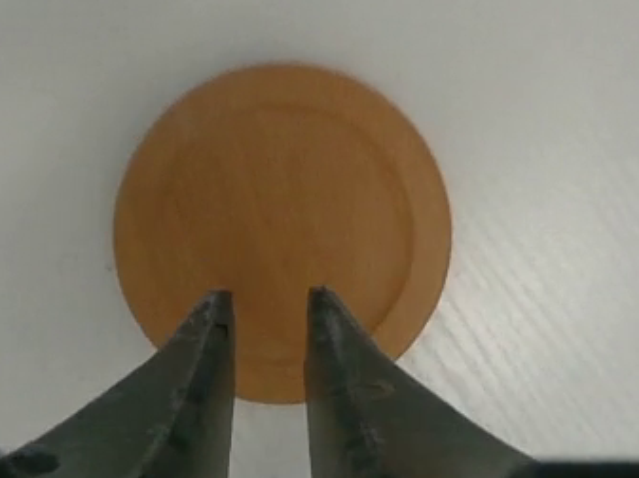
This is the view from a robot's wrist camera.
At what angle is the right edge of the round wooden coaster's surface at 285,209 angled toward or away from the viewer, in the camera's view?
3° toward the viewer
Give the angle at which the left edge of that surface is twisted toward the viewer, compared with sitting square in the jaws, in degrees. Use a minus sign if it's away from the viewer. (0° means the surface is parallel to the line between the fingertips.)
-3
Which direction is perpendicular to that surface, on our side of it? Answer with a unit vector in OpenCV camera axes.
x=-0.01, y=0.02, z=-1.00
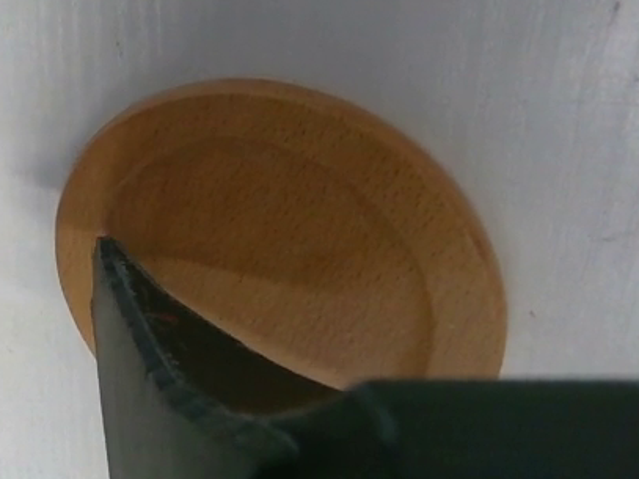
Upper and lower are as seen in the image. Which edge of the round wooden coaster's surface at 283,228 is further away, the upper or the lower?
the lower edge
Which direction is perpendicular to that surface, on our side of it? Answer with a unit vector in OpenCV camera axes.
x=-0.25, y=0.42, z=-0.87
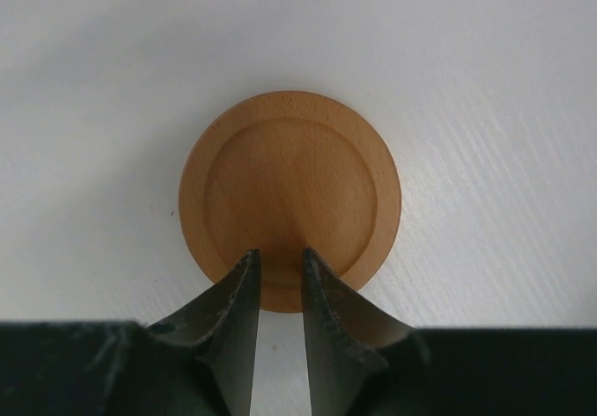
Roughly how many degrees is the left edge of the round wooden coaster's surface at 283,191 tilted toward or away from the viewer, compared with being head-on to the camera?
5° away from the viewer
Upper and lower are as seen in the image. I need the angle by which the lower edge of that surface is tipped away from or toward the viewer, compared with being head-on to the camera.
6° away from the viewer
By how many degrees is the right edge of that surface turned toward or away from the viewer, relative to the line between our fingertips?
5° toward the viewer
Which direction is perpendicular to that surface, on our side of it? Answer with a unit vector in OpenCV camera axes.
x=-0.05, y=0.14, z=-0.99
